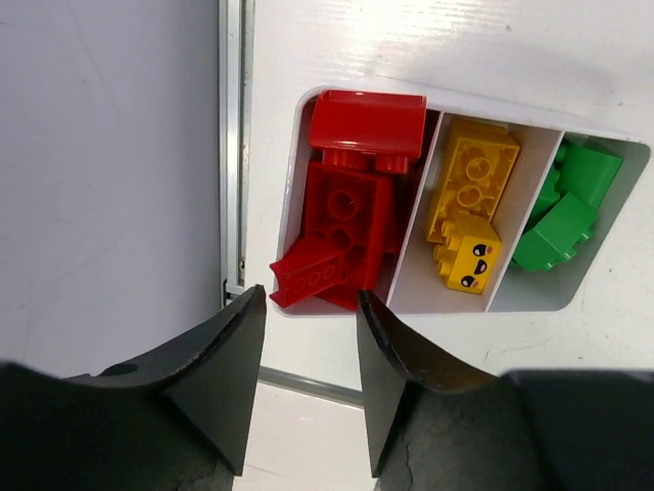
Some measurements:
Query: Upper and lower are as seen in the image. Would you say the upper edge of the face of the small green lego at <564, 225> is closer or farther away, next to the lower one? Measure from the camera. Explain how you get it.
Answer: Normal (right, down, forward): [0.04, -0.27, -0.96]
Result: Farther away
